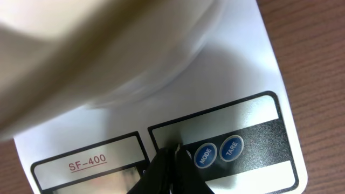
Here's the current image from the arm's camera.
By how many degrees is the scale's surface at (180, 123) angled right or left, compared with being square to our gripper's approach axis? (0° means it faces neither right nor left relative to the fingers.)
Left by 4°

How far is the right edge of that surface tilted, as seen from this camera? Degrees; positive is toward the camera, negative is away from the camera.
1

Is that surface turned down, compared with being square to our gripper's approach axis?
No

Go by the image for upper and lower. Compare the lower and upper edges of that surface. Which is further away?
Lower

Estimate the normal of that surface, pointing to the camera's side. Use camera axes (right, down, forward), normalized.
(-0.07, 0.10, -0.99)

